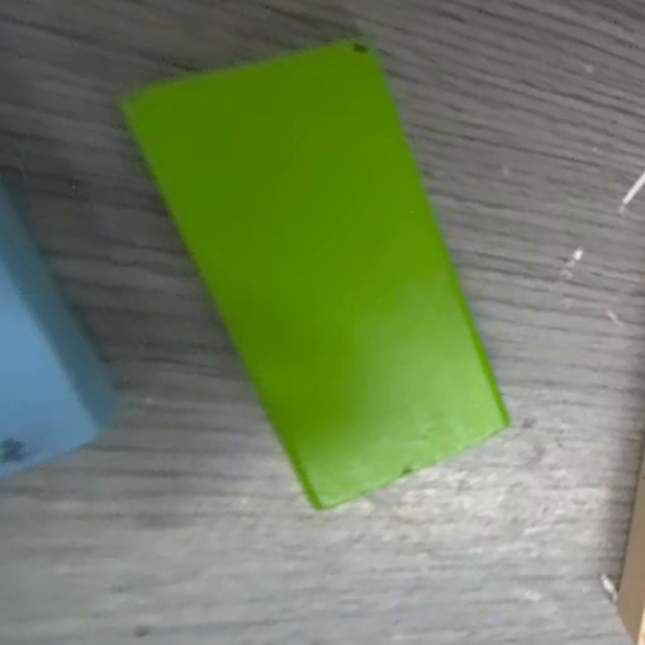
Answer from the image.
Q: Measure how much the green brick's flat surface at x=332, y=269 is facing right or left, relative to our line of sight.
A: 2° right.
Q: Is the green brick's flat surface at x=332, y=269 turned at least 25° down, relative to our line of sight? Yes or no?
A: No.
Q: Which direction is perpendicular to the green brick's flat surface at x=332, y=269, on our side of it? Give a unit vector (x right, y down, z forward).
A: x=0.03, y=0.28, z=-0.96
